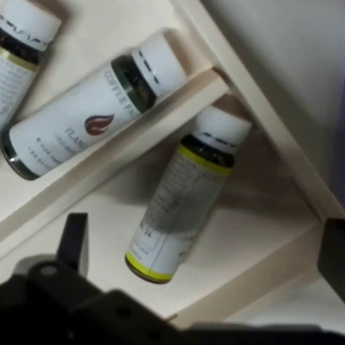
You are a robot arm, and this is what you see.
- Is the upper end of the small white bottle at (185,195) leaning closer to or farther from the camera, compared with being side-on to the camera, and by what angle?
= 19° closer to the camera.
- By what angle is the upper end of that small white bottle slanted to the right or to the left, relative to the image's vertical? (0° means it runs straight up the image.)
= 27° to the right.
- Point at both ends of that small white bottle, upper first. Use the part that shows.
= (228,110) and (142,278)
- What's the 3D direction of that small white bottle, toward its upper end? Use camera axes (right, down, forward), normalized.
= (0.42, -0.86, -0.28)
